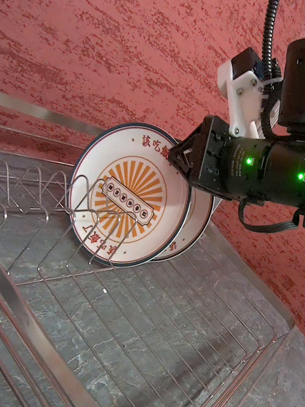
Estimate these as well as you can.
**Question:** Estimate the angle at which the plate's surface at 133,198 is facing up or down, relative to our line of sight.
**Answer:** 19 deg up

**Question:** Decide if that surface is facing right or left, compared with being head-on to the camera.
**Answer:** left

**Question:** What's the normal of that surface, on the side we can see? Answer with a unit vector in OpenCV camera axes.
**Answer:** [-0.44, -0.27, -0.86]

